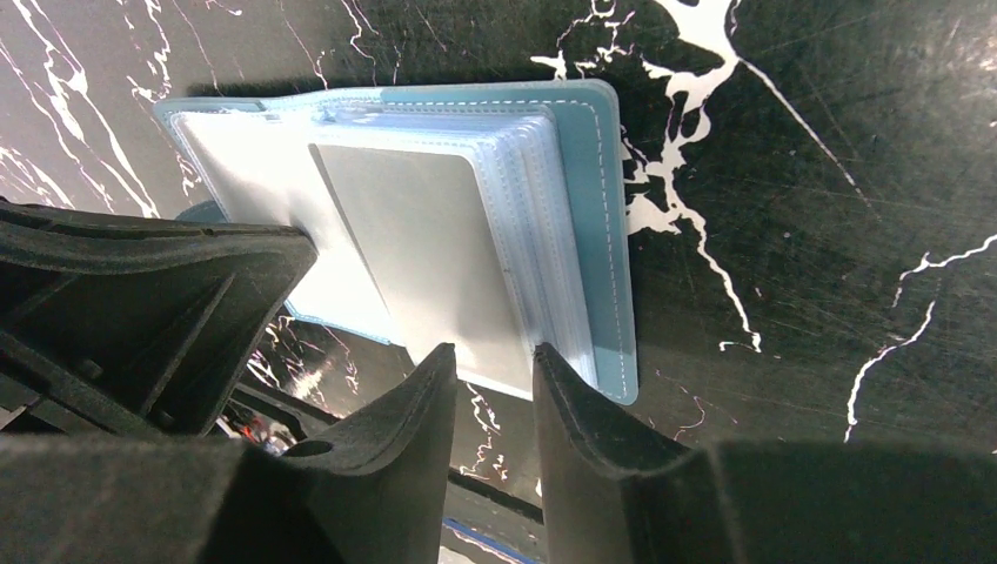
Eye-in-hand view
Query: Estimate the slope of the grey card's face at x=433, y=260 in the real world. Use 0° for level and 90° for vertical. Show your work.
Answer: Normal (right, down, forward): x=-0.51, y=0.63, z=-0.59
Up: x=-0.45, y=0.63, z=-0.63
Result: 4°
